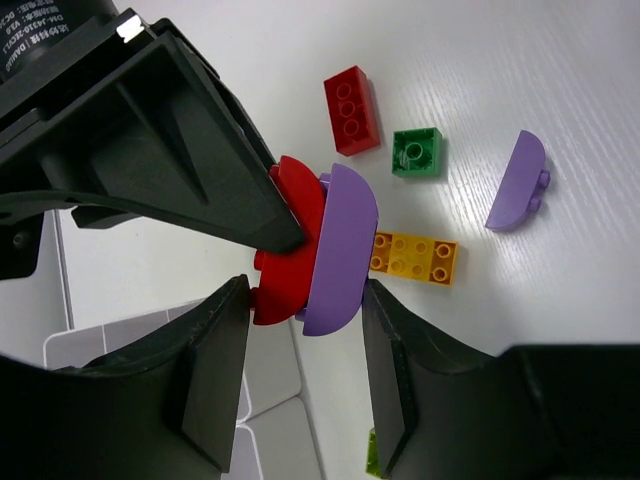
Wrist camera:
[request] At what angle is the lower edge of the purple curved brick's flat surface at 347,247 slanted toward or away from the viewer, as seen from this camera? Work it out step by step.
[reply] Normal (right, down, forward): (0.00, 0.15, -0.99)
Result: away from the viewer by 10 degrees
